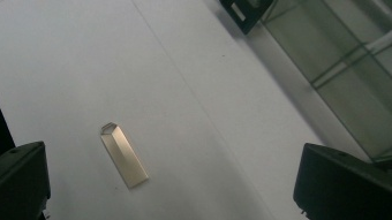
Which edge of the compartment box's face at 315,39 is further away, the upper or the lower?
The lower edge.

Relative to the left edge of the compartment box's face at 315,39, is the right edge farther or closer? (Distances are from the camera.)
Closer.

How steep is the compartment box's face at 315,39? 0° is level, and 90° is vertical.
85°.

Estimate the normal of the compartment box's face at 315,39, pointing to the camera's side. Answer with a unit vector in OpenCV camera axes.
x=-0.84, y=0.52, z=-0.14

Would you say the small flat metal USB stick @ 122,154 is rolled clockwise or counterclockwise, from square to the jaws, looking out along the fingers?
Counterclockwise.

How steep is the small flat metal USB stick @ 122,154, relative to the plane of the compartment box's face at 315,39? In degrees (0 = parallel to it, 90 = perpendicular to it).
2°.

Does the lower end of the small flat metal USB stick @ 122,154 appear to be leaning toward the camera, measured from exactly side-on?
Yes.

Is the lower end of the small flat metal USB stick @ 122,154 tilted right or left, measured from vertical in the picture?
Right.

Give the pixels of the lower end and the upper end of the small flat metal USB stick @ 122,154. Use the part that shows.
138,184 and 106,124

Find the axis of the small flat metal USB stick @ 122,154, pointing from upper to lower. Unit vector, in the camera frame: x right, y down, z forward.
x=0.51, y=0.83, z=-0.22

